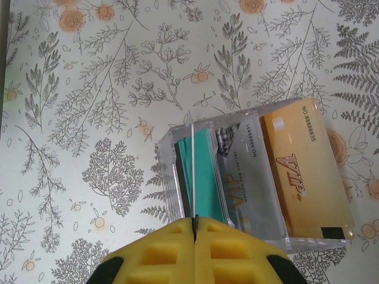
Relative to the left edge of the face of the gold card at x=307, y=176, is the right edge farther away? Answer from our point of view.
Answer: no
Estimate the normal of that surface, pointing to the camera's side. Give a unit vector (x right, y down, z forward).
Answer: (-0.70, -0.01, -0.72)
